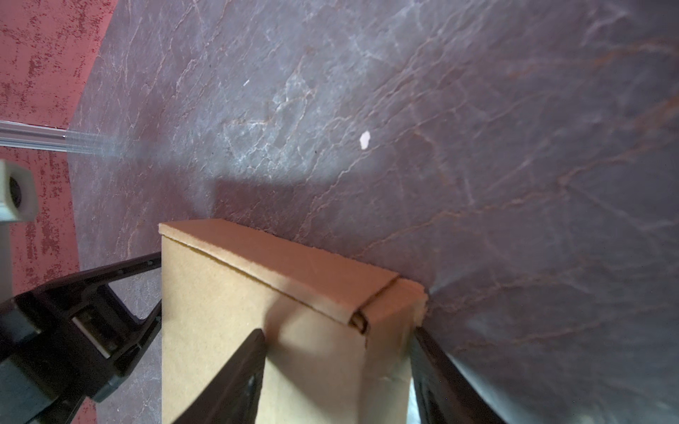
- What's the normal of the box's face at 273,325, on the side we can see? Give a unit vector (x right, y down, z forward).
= x=-0.53, y=0.07, z=-0.84
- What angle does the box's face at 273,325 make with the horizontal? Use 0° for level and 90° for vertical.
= 1°
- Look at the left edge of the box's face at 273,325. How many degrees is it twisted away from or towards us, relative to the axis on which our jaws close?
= 34° away
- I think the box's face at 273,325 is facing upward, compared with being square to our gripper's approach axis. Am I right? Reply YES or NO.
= YES
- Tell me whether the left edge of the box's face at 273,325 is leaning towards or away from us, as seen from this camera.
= away
